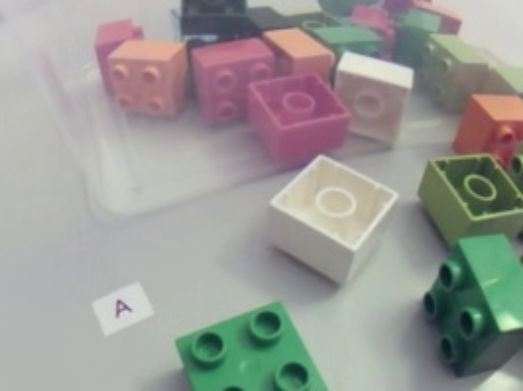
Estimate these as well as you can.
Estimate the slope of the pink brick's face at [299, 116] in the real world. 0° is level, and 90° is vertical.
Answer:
85 deg
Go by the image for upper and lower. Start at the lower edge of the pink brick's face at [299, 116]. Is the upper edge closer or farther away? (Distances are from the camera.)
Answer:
closer
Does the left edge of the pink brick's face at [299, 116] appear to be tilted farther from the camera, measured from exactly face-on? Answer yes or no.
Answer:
no
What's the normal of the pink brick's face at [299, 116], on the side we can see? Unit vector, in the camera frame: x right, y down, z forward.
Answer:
[0.36, 0.71, -0.60]
